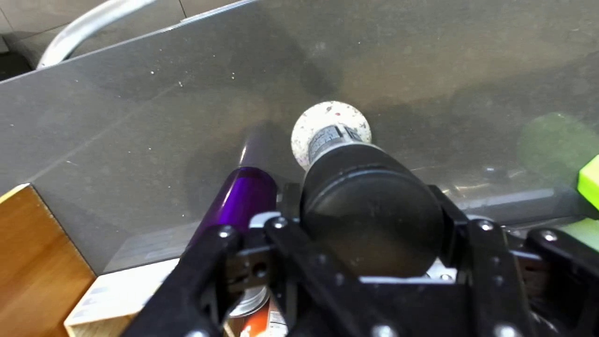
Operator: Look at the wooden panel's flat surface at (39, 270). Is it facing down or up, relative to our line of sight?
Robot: Up.
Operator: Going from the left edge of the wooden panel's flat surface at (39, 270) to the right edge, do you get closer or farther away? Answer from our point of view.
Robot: Farther away.
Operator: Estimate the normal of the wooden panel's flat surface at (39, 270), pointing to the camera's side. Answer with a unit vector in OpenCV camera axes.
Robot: (0.96, -0.24, -0.13)
